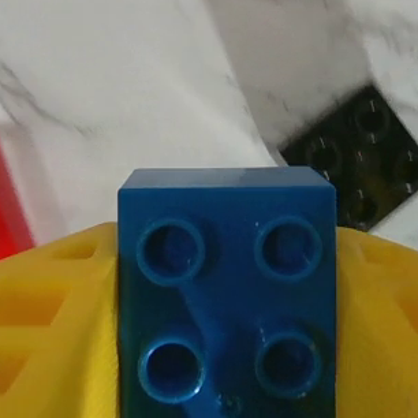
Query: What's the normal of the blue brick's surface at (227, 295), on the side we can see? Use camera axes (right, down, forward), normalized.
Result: [-0.02, 0.13, -0.99]
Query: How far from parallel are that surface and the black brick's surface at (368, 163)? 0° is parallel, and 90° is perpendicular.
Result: 7 degrees.
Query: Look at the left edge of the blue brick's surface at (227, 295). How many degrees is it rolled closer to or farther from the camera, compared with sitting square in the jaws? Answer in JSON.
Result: {"direction": "closer", "degrees": 1}
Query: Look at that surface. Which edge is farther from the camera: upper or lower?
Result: Lower.
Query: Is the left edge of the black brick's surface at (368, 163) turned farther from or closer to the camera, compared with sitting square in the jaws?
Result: Closer.
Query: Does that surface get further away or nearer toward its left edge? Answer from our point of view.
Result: Nearer.
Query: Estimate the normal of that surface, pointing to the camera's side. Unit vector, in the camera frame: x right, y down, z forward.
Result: [0.11, 0.09, -0.99]
